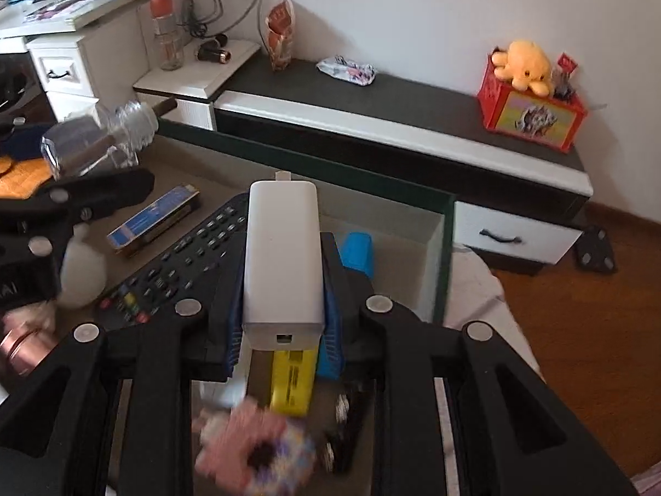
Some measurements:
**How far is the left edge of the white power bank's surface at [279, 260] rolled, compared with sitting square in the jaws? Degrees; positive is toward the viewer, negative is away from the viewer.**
0

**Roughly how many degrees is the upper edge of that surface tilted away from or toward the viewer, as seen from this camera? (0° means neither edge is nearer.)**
26° away

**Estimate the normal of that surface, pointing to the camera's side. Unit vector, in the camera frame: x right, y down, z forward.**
[0.12, -0.47, -0.88]

